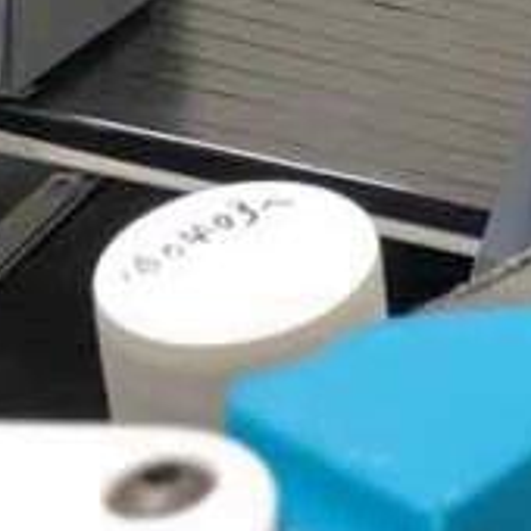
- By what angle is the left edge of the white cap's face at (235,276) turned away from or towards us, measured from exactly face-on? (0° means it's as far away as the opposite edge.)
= away from us by 7 degrees
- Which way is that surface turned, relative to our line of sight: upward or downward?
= upward
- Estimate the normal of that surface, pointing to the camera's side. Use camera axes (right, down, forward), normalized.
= x=-0.06, y=-0.79, z=-0.61
